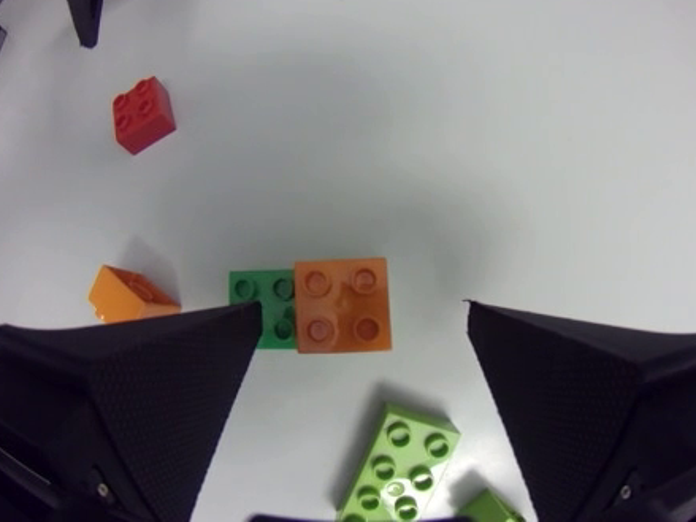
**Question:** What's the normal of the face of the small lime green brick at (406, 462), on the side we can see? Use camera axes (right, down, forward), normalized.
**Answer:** [-0.10, -0.18, -0.98]

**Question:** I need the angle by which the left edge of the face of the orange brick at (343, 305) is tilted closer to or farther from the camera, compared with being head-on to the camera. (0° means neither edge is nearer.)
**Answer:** 6 degrees farther

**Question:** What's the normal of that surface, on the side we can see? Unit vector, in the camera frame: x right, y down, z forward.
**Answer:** [-0.10, -0.17, -0.98]

